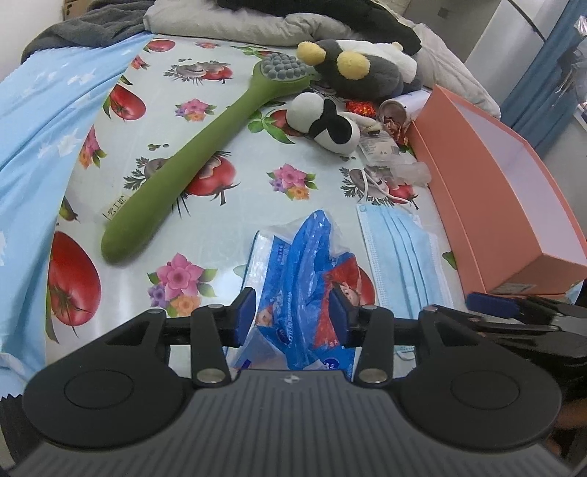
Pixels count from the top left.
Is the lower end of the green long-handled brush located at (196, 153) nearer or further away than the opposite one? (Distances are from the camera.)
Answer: Nearer.
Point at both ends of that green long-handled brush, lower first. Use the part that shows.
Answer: (109, 263) and (299, 58)
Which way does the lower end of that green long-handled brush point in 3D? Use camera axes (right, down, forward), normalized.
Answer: [-0.30, 0.76, -0.58]
